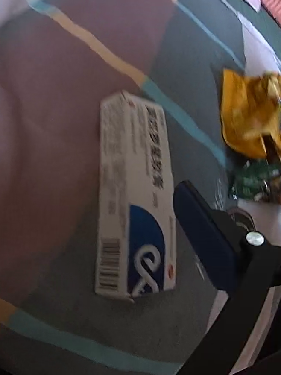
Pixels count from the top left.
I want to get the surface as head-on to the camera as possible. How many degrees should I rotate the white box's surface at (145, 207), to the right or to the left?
turn it 39 degrees to the left
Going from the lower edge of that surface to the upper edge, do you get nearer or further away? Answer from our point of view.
further away
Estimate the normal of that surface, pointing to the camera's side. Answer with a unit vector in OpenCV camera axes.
(0.60, -0.20, -0.77)
